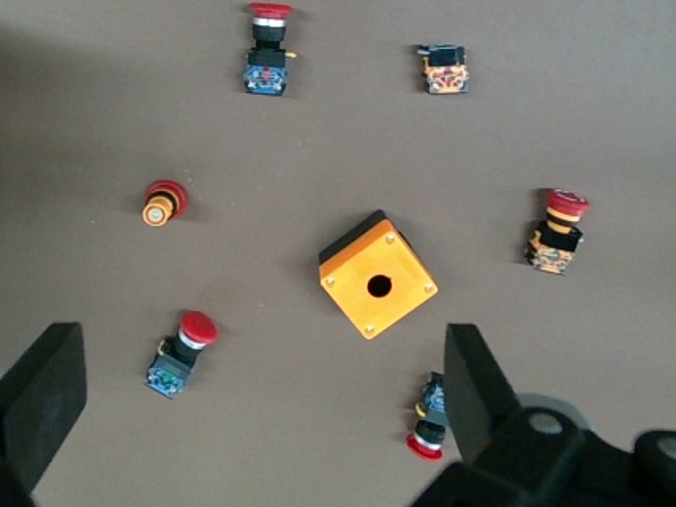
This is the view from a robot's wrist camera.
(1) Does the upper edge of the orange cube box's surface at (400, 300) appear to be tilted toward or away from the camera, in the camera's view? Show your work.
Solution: Normal (right, down, forward): [0.07, 0.36, -0.93]
Result: Toward.
